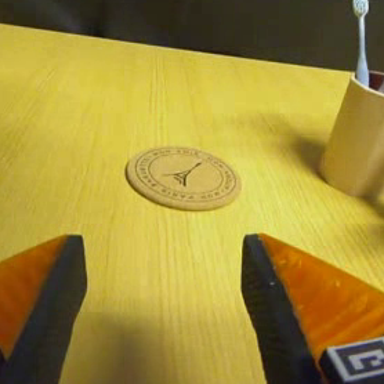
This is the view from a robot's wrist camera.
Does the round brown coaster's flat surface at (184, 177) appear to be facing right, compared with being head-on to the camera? Yes.
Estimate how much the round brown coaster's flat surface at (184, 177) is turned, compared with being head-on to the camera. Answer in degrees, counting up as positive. 54
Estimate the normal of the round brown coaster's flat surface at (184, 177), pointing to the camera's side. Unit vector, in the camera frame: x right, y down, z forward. [0.22, -0.76, -0.61]
